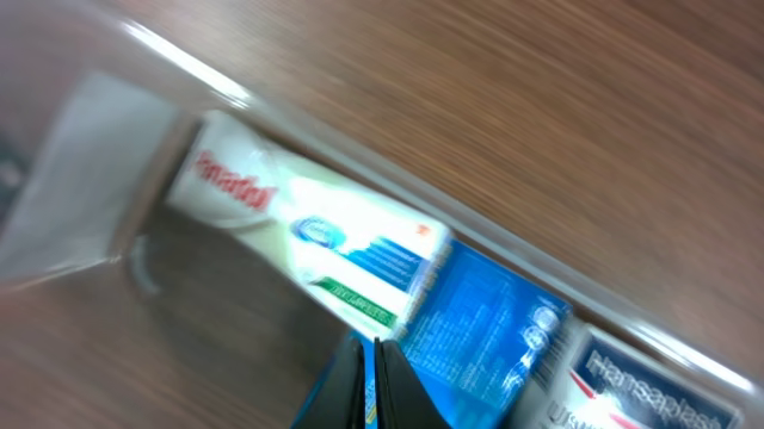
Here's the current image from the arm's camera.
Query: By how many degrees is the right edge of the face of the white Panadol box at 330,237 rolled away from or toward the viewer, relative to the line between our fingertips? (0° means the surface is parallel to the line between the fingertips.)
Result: toward by 5 degrees
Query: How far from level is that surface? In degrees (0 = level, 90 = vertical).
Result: 8 degrees
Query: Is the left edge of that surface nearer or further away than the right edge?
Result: further away
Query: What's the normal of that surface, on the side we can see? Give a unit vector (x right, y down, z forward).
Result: (-0.09, -0.08, -0.99)
